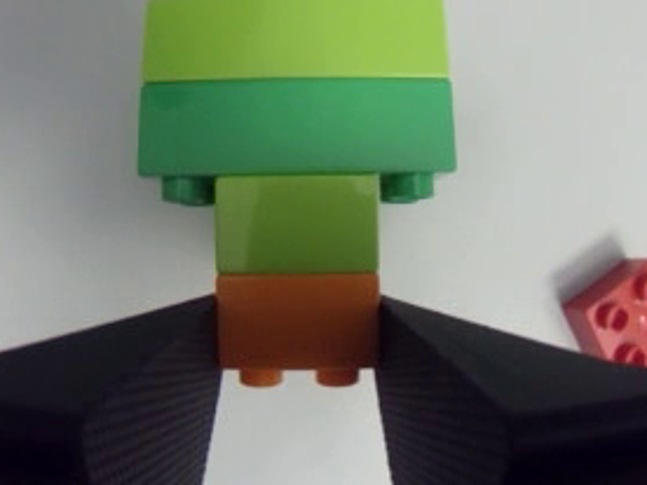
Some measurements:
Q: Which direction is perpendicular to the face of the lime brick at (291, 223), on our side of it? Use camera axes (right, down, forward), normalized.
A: (0.01, 0.04, -1.00)
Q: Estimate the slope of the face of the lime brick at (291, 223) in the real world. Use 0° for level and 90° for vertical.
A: 5°
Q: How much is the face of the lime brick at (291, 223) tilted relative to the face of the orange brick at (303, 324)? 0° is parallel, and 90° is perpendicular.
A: 4°
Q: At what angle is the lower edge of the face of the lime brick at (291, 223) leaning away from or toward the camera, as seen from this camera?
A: 0°
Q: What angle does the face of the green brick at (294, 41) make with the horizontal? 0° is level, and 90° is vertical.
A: 5°
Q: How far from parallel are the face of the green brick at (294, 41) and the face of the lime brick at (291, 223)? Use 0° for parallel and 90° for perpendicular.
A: 1°
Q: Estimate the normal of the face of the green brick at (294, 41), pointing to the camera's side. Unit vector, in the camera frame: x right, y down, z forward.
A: (0.03, 0.02, -1.00)
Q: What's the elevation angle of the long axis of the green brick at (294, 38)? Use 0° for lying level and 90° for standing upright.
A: 3°
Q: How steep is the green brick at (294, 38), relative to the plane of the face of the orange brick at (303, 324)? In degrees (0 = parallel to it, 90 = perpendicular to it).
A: 1°
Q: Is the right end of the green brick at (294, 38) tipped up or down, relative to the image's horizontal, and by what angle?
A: 2° up
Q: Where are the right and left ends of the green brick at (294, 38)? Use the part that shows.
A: (446, 35) and (142, 47)
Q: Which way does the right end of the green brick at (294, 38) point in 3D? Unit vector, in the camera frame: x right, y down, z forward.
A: (1.00, -0.04, 0.03)
